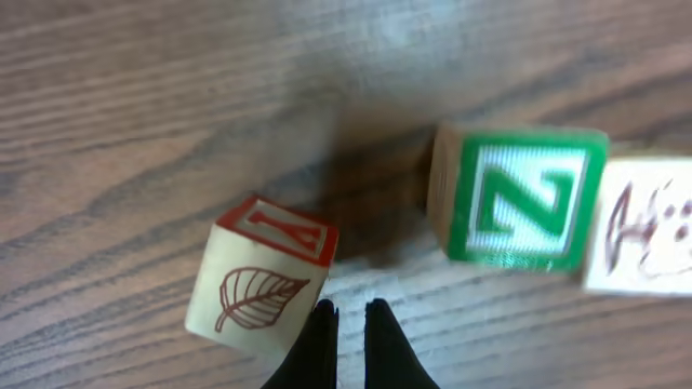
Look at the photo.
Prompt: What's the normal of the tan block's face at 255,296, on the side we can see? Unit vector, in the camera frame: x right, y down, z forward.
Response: [-0.09, 0.08, -0.99]

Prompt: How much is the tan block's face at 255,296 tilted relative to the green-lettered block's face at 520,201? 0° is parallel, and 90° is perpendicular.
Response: 9°

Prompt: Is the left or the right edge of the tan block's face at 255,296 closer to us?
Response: Right

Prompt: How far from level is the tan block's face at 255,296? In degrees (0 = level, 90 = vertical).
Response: 10°

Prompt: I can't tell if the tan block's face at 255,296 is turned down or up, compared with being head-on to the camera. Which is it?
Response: Down

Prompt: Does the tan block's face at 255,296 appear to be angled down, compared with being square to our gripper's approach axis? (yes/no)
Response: No

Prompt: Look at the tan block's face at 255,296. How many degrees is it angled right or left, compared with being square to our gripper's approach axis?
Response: Left by 5°

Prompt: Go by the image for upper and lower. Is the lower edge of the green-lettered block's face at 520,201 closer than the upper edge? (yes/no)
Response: No

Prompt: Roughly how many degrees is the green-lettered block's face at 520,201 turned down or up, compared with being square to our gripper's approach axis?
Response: Up by 12°

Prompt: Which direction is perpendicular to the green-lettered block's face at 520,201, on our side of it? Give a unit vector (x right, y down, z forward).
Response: [-0.08, 0.24, -0.97]

